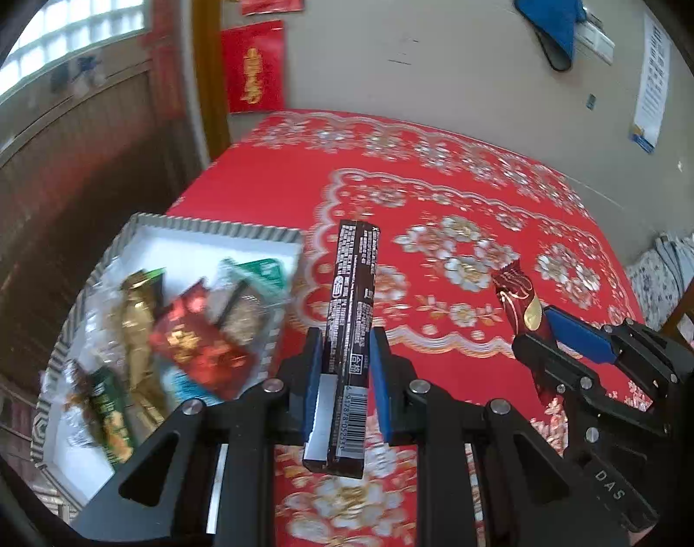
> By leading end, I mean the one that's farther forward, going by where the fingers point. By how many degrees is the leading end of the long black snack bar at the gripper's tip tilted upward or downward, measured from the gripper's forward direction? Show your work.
Ends: upper <360, 221>; lower <332, 476>
Axis, lower to upper (right, down, forward): (0.10, -0.83, 0.55)
Fingers: (-0.02, -0.28, 0.96)
Result: Up by 40°.
